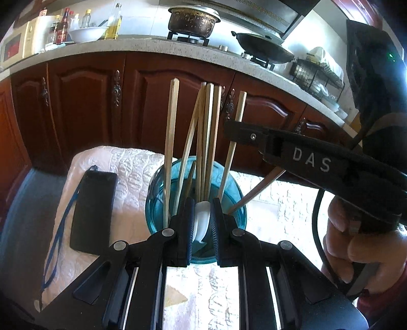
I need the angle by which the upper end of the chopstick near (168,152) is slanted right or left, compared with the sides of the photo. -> Right by 4 degrees
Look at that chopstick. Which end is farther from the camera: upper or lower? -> Lower
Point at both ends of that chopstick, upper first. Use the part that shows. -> (176,78) and (166,227)
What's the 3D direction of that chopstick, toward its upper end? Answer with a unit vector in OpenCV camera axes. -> x=0.16, y=-0.87, z=-0.46
